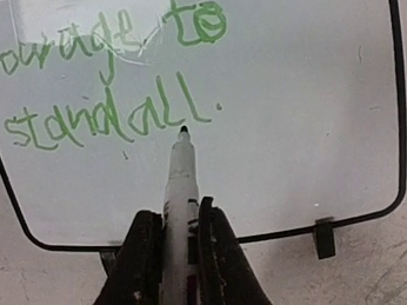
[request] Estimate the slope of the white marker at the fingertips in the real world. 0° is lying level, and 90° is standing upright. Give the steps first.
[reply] Ends: lower [178, 304]; upper [184, 126]
Axis, upper to lower (right, down, forward): (0.03, 0.47, -0.88)
Up: (-0.17, -0.47, -0.87)
Result: 32 deg
